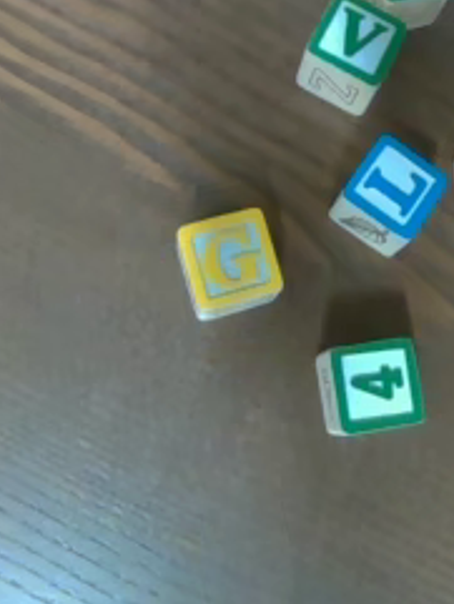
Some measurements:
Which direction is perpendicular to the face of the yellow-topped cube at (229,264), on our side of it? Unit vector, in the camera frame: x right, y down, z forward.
(0.03, -0.14, -0.99)
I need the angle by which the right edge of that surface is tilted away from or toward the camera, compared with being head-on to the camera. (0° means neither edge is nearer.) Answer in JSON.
{"direction": "away", "degrees": 2}
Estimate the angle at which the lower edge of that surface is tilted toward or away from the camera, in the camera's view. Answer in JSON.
{"direction": "toward", "degrees": 11}
